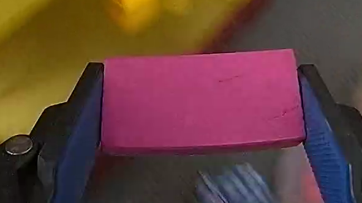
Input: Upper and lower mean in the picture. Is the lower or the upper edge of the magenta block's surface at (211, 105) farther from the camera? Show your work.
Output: Normal (right, down, forward): (-0.11, -0.28, -0.95)
Result: upper
